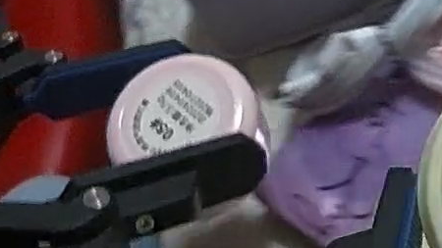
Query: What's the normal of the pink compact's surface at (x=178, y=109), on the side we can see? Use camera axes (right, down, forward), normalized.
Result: [-0.28, -0.50, -0.82]
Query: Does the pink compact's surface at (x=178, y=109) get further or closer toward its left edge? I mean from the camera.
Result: Further.
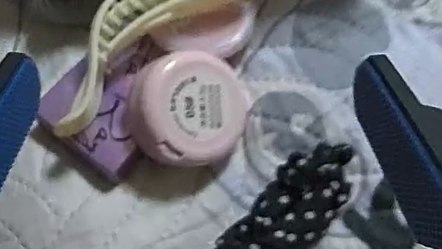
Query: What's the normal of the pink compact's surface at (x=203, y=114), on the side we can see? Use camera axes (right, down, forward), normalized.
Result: [0.47, -0.08, -0.88]
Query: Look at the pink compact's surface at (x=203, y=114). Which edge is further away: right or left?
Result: The right edge.
